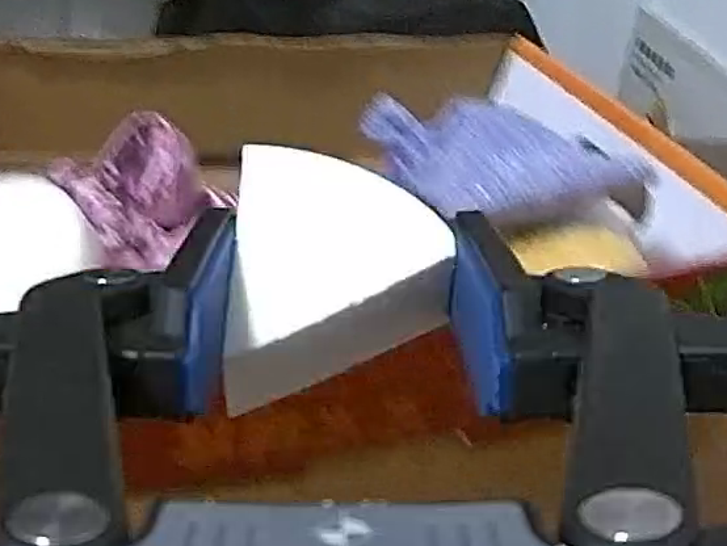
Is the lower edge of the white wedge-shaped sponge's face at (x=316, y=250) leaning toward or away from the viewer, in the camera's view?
Toward
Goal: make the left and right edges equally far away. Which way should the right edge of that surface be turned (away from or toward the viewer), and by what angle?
Turn it away from the viewer by 4°
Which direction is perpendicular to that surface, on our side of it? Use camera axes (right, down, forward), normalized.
x=-0.02, y=-0.62, z=-0.78
